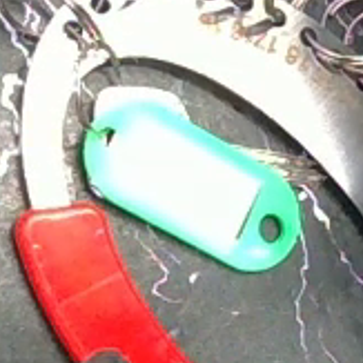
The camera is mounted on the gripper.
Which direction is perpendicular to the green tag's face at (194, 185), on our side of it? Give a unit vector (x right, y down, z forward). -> [0.36, -0.17, -0.92]
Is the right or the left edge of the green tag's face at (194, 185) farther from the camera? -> the right edge
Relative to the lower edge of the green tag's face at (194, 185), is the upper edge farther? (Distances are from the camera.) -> yep
